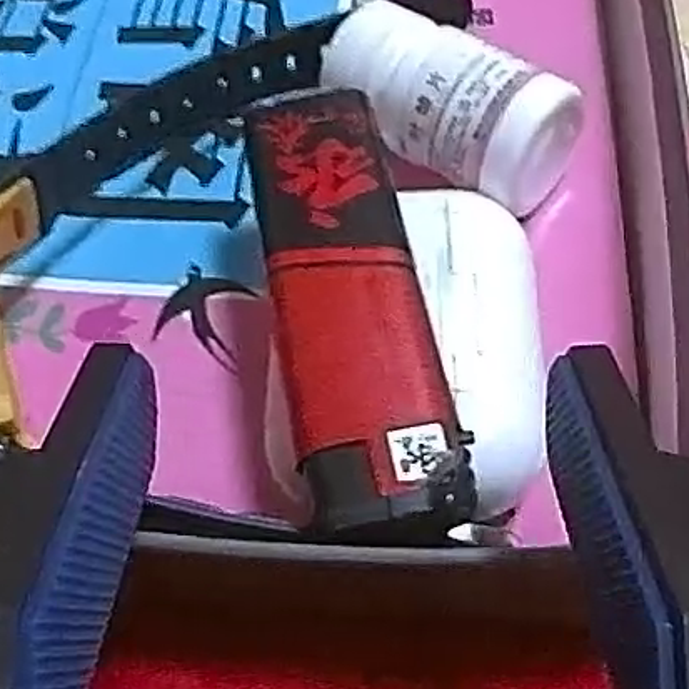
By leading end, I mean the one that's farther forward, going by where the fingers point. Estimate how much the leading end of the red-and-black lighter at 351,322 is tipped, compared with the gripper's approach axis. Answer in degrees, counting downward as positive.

-31

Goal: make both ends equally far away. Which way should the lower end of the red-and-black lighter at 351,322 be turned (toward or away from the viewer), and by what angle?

Turn it away from the viewer by 33 deg

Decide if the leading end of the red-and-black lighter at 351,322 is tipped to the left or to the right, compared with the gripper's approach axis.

Left

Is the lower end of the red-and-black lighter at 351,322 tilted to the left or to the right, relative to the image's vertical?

Right

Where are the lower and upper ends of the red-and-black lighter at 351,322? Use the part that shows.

403,547 and 300,95

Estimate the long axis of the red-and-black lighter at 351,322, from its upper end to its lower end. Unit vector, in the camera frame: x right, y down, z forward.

(0.18, 0.85, -0.50)

